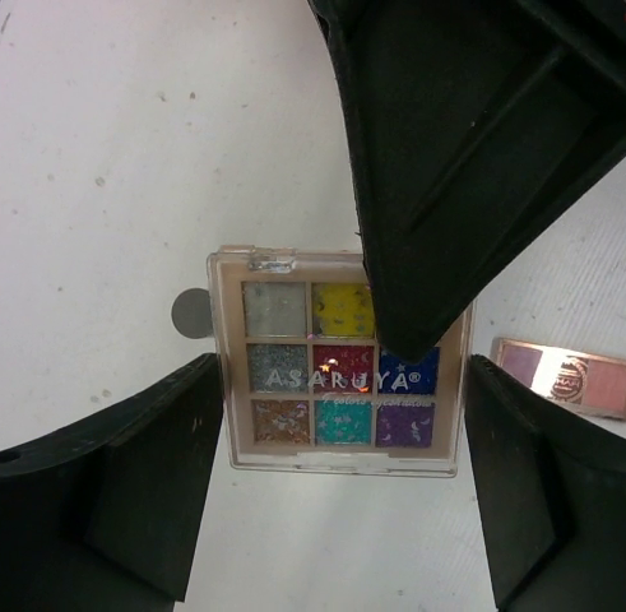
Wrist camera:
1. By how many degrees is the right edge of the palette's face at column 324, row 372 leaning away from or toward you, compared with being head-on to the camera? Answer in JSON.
{"direction": "toward", "degrees": 6}
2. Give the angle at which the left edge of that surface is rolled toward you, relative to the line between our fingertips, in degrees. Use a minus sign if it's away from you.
-1
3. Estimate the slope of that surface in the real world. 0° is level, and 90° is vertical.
26 degrees
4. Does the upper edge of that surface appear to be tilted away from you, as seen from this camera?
nope
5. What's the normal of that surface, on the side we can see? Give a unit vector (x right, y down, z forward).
x=-0.11, y=0.37, z=-0.92
